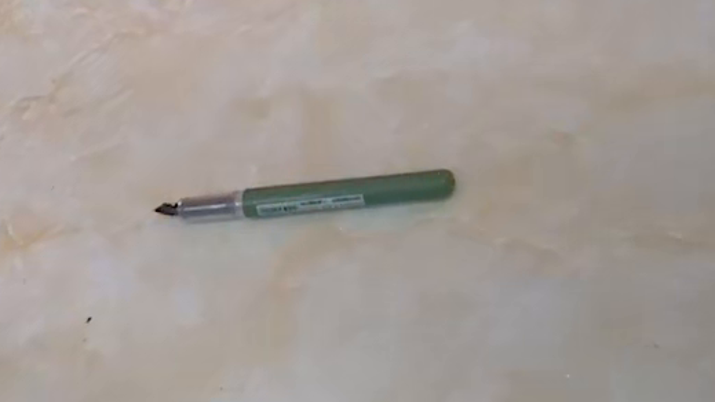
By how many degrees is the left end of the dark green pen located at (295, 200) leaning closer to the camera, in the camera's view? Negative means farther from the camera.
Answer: -21
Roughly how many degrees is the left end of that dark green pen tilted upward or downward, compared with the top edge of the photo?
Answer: 6 degrees downward
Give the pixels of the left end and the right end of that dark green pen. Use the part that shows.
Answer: (153, 214) and (455, 184)
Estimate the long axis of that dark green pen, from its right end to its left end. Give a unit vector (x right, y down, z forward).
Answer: (-0.95, 0.05, 0.30)
